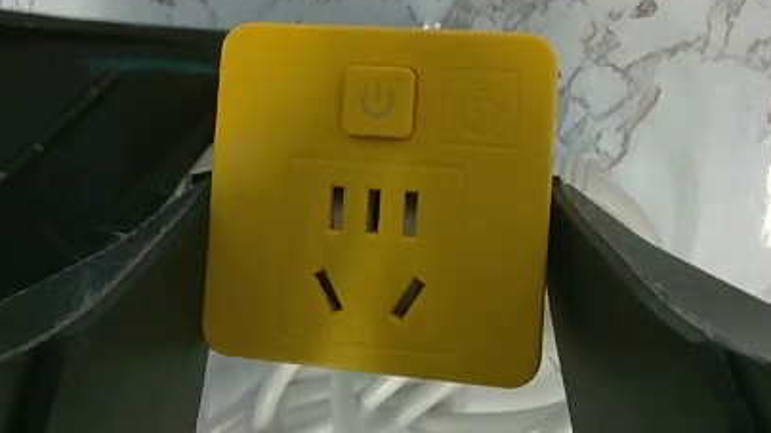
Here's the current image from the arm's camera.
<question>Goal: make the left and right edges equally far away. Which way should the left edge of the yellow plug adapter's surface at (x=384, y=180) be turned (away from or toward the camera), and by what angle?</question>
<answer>turn it toward the camera by 5°</answer>
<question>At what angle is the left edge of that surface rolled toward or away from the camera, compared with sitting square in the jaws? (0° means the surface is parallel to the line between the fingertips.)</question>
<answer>away from the camera by 5°</answer>
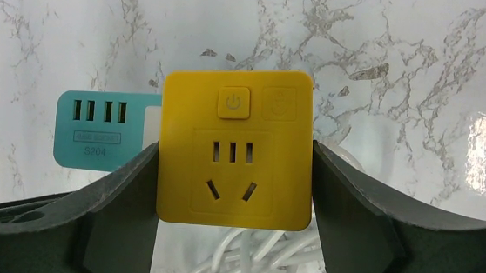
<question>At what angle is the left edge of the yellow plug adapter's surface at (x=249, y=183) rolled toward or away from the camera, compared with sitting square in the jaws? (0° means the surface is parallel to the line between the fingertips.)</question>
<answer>away from the camera by 6°</answer>
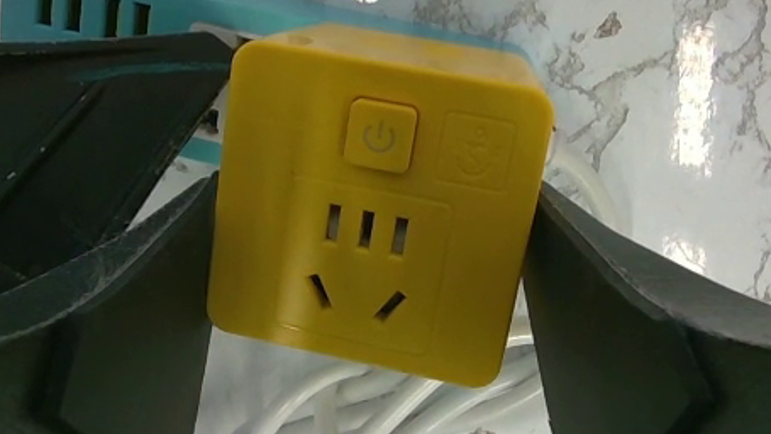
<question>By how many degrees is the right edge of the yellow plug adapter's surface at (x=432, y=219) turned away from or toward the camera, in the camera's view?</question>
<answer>toward the camera by 2°</answer>
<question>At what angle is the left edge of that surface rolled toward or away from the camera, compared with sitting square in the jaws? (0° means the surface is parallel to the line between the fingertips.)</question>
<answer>away from the camera by 6°</answer>
